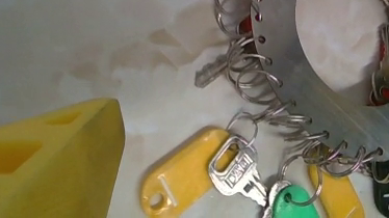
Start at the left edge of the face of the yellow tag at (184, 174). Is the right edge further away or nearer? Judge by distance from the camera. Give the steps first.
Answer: Normal (right, down, forward): x=0.37, y=-0.01, z=-0.93
Result: Further away.
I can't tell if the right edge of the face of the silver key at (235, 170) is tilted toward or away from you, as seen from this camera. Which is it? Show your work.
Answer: Normal (right, down, forward): x=0.38, y=0.04, z=-0.93
Result: Away from me.
